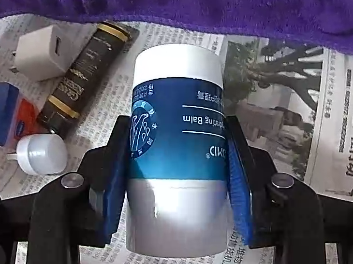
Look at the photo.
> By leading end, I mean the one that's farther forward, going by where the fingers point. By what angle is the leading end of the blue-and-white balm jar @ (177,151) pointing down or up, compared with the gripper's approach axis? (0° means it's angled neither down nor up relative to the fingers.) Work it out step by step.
Ends: upper (175,44); lower (180,257)
Axis, lower to upper (right, down, forward): [-0.02, -0.98, 0.20]
Fingers: [0.00, -0.51, 0.86]
Result: Up by 48 deg
